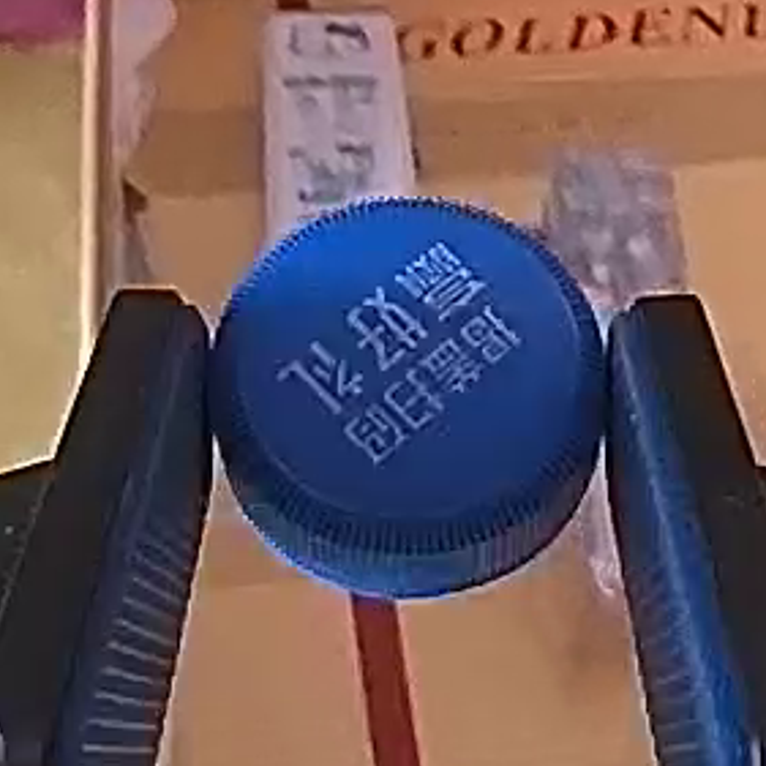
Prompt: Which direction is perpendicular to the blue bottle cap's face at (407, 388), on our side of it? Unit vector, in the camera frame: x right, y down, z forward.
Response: (0.03, -0.28, -0.96)

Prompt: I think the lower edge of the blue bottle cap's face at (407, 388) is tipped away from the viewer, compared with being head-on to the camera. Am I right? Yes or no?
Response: No.

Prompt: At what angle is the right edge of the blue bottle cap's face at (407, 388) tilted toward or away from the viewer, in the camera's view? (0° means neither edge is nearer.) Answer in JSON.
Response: {"direction": "away", "degrees": 2}

